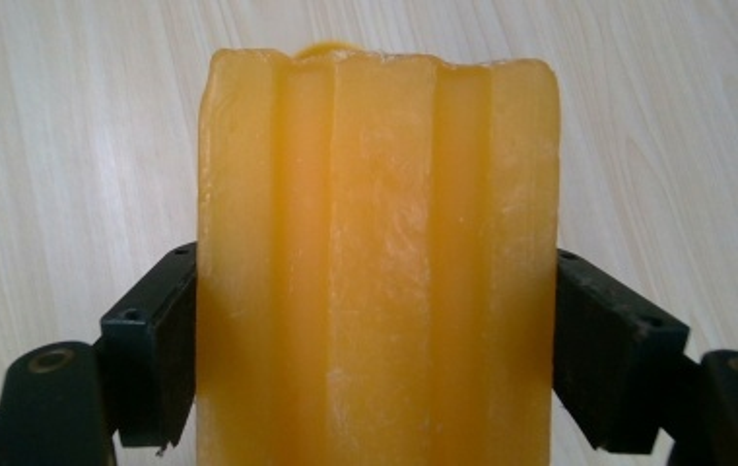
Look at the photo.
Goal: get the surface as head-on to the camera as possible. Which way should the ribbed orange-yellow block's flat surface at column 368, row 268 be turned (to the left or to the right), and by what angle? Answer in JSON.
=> {"turn": "left", "degrees": 4}
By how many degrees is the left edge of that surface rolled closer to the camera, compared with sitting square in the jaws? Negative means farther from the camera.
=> -2
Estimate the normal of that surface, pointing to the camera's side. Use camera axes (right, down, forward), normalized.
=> (0.07, 0.00, -1.00)
